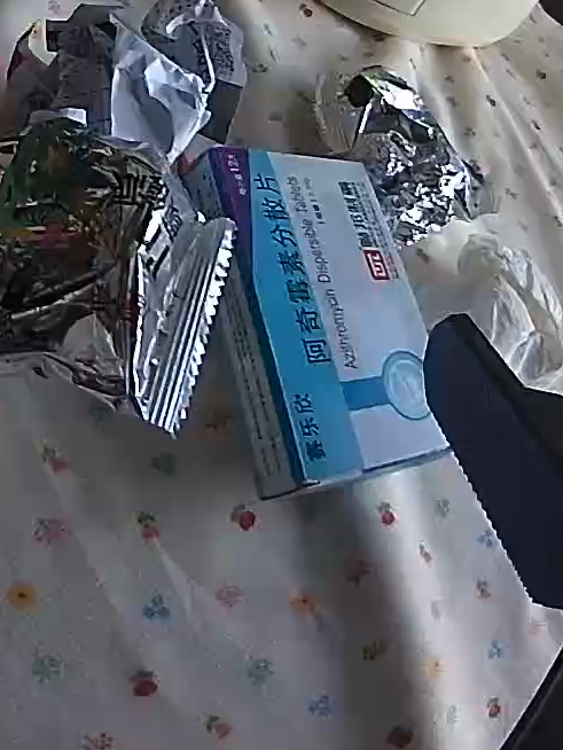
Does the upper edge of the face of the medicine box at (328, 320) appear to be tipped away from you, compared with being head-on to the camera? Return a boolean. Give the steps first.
Normal (right, down, forward): (0.55, -0.33, -0.77)
Result: True
